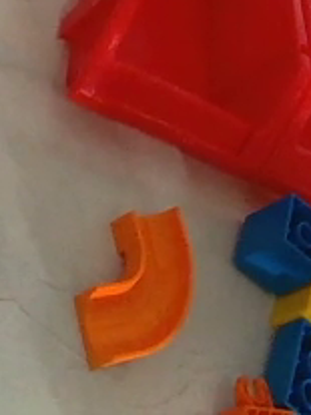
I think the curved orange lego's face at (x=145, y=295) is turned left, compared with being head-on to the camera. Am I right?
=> nope
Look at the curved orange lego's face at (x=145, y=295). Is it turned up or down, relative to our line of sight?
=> up
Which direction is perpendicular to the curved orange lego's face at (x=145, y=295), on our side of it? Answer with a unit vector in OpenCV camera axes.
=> [0.39, -0.42, -0.82]
